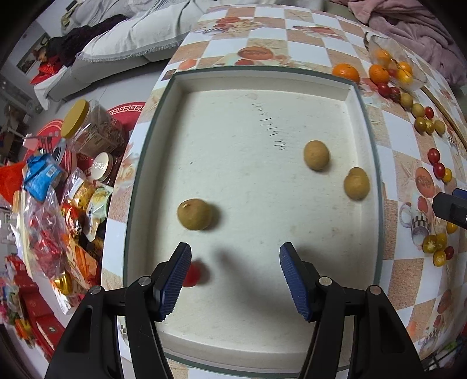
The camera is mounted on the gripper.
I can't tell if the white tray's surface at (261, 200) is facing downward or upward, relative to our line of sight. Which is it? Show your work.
Normal (right, down, forward): x=-0.13, y=-0.25, z=-0.96
Result: upward
